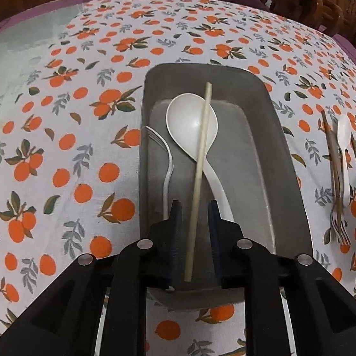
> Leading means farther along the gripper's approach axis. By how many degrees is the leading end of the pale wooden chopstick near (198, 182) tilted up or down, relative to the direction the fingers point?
56° up.
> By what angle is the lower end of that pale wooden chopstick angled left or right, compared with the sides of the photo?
7° left.
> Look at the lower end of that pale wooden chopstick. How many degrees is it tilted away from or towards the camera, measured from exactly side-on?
15° towards the camera.
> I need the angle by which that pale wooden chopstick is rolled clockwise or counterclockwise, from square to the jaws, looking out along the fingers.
8° clockwise.
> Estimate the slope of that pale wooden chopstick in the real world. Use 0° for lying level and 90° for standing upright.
9°.
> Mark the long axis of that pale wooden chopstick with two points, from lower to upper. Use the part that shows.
(186, 282) and (209, 82)
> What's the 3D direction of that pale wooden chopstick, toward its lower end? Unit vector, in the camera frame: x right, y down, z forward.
(-0.14, 0.97, -0.20)
